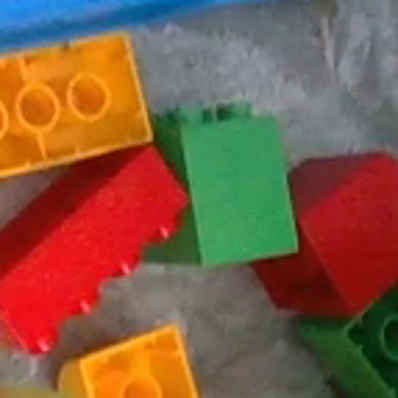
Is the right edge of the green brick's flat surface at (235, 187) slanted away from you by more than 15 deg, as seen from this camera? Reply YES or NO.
YES
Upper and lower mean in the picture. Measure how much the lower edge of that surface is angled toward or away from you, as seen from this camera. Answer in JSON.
{"direction": "toward", "degrees": 4}
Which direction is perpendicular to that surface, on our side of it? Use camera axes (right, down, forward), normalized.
(0.58, -0.05, -0.81)
